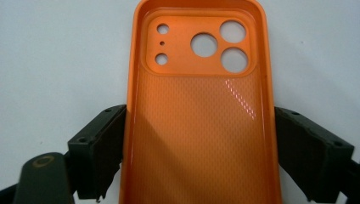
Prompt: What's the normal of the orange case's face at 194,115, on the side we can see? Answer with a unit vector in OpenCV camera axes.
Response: [-0.01, -0.24, -0.97]

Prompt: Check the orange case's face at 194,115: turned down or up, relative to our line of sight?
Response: Up

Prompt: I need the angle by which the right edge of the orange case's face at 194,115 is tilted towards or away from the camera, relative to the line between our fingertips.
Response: 1° towards

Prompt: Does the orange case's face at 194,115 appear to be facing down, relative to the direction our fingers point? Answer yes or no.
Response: No

